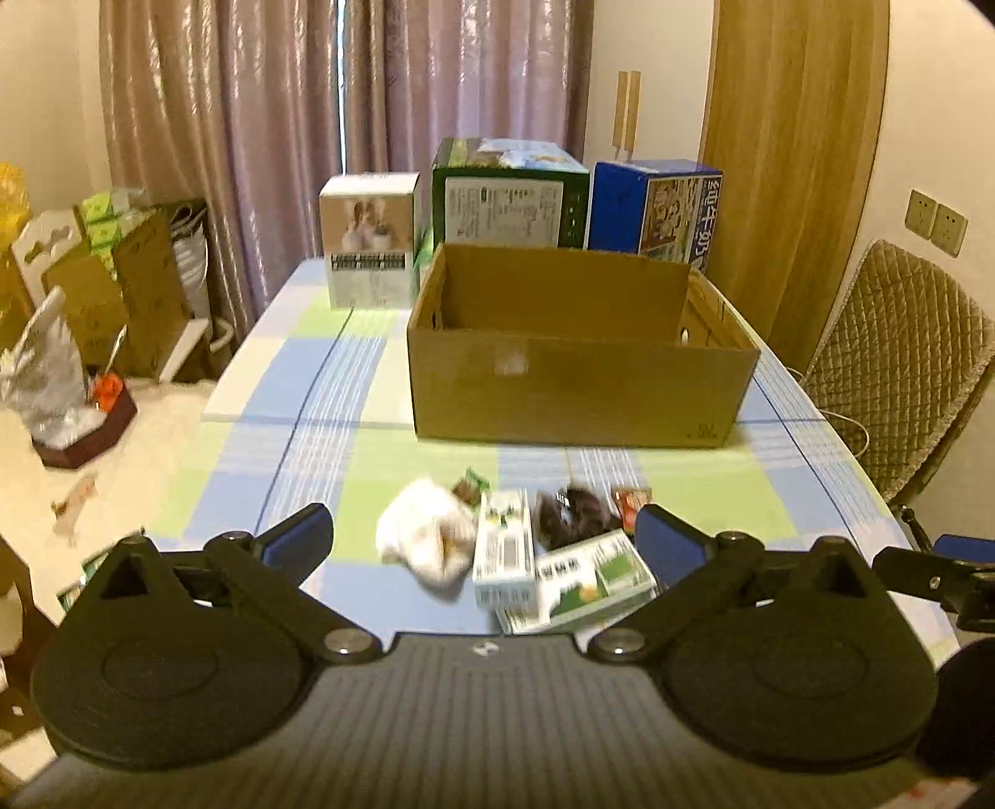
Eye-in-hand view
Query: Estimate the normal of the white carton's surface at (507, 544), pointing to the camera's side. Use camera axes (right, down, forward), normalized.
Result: (-0.09, -0.96, -0.28)
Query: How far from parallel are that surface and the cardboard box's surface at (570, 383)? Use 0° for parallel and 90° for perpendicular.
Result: 66 degrees.
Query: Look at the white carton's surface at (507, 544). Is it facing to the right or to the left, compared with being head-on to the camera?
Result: Left.
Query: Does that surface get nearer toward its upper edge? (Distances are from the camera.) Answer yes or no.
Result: No.
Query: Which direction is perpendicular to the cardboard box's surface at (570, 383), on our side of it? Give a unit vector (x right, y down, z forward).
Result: (-0.02, 0.65, -0.76)
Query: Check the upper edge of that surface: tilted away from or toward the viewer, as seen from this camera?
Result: Toward.
